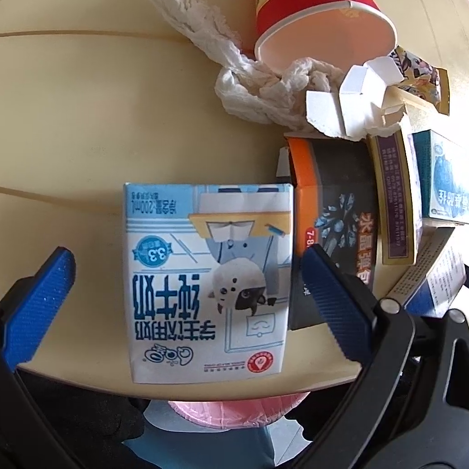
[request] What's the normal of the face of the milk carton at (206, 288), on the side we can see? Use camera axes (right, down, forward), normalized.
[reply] x=0.23, y=0.12, z=-0.97
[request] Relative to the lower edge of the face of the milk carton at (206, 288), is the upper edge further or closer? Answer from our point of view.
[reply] closer
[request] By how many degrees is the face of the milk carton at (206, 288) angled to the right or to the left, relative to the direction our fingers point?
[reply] to the right by 4°
